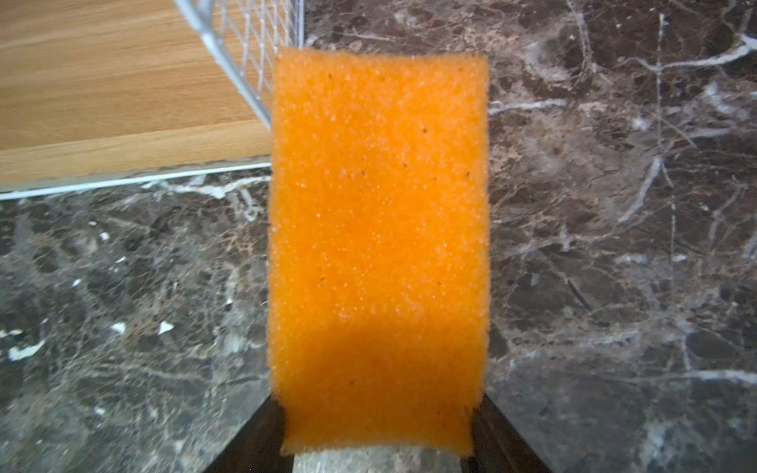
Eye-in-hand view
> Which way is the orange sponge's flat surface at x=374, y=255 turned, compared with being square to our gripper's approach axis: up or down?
Up
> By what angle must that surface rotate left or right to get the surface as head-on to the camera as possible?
Turn it right by 2 degrees
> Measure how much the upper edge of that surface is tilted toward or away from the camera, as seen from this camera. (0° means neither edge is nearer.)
Away by 3 degrees
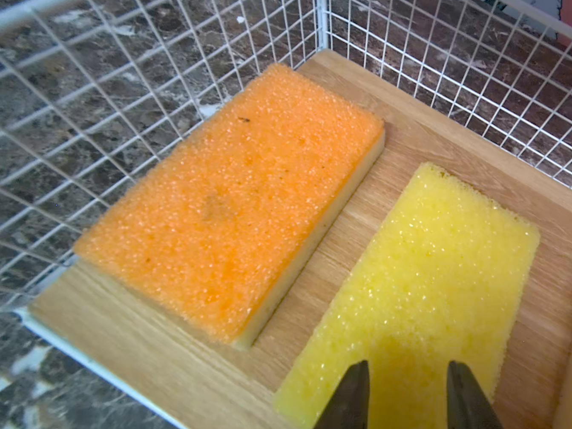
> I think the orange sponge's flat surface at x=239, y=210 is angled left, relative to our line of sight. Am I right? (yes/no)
Yes
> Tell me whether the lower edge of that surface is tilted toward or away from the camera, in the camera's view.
Toward
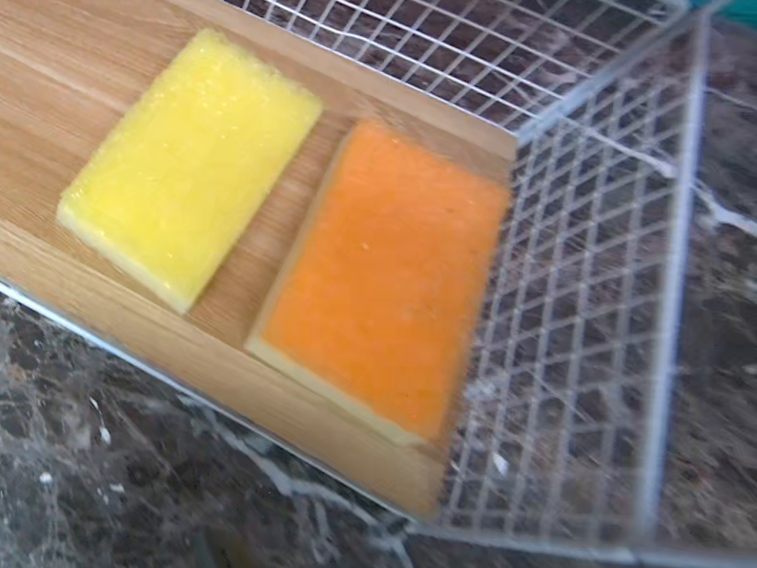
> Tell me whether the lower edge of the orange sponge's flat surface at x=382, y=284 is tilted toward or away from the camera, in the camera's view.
Toward
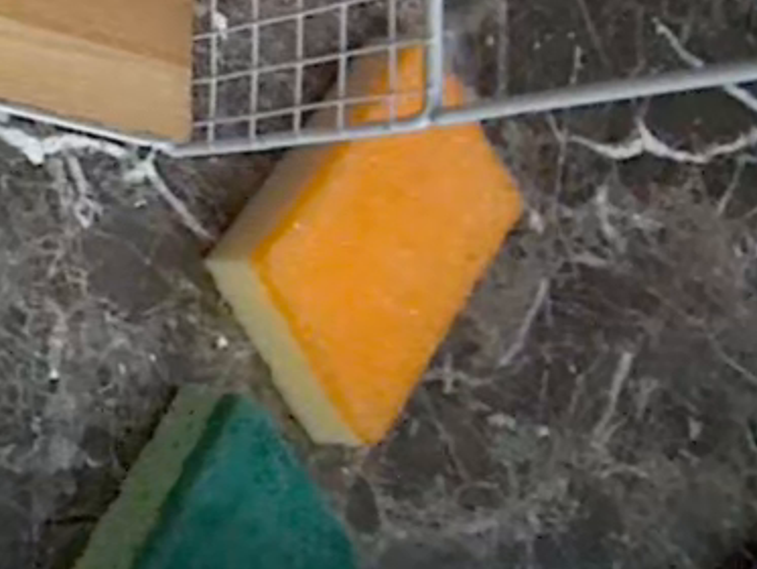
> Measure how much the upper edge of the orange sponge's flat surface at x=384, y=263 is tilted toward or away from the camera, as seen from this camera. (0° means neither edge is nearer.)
Away by 4 degrees
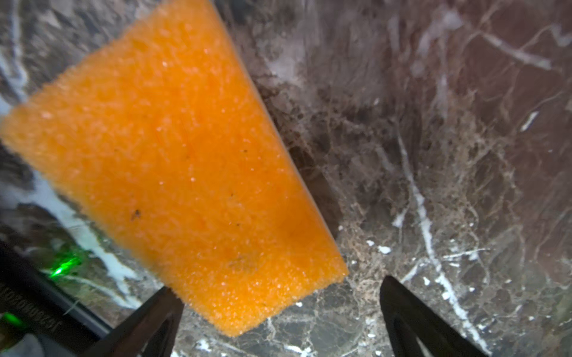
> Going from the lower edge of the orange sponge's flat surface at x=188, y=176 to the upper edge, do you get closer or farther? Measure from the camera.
Closer
